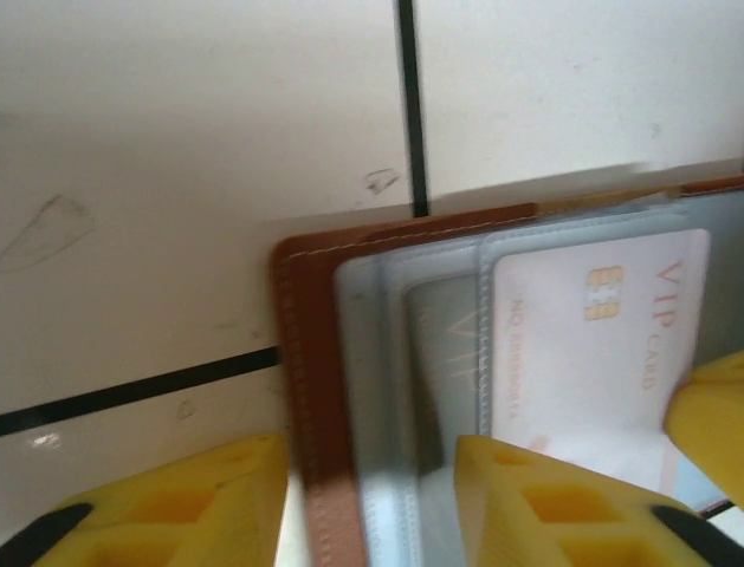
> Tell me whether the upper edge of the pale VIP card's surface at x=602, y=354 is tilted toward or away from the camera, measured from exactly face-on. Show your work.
Normal (right, down, forward): x=0.29, y=0.28, z=-0.91
Result: Toward.
